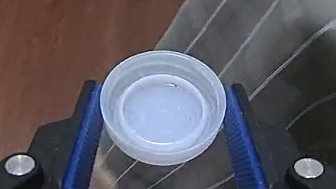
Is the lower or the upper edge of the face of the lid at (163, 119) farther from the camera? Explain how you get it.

Normal (right, down, forward): [0.13, -0.57, -0.81]
Result: upper

